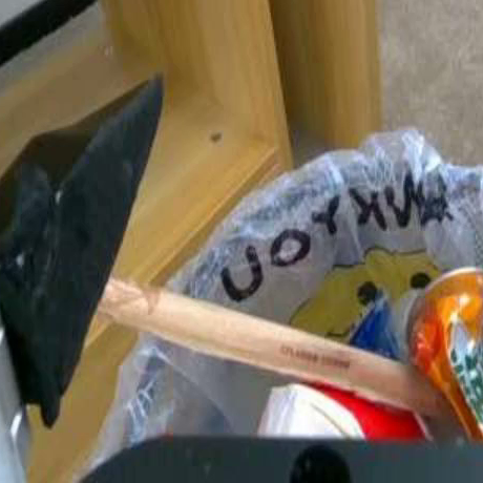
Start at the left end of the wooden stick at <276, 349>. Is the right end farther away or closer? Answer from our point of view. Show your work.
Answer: Ends: right <450, 399>; left <101, 297>
Axis, left to right (right, down, forward): (0.96, 0.25, 0.11)
Result: farther away
